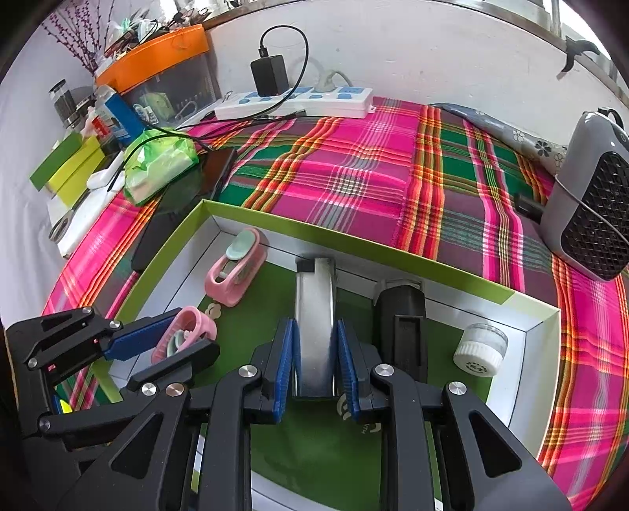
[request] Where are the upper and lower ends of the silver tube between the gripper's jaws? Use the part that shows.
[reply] (314,257) and (313,399)
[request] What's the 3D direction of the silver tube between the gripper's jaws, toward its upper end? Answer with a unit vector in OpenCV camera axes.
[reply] x=0.01, y=-0.89, z=0.46
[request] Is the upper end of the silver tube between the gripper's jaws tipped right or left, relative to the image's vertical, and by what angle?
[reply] 0 degrees.
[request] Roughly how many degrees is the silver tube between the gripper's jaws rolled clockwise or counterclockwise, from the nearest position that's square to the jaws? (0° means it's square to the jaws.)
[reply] 1 degree clockwise.
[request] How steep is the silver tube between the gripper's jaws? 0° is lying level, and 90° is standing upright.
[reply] 8 degrees.
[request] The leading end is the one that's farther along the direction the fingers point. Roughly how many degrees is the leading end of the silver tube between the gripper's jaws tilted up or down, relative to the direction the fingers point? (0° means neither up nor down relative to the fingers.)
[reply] 50 degrees up.
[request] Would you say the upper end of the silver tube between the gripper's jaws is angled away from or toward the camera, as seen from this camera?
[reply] Away.
